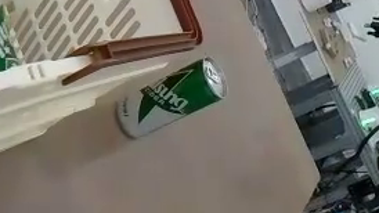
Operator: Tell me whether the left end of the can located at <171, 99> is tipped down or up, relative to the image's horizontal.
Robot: down
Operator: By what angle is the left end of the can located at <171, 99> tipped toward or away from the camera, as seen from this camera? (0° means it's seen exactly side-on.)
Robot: 27 deg away
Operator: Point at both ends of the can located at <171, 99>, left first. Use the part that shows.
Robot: <120, 124> and <222, 75>
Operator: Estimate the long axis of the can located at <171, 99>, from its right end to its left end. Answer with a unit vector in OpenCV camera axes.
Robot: (-0.82, 0.38, 0.42)
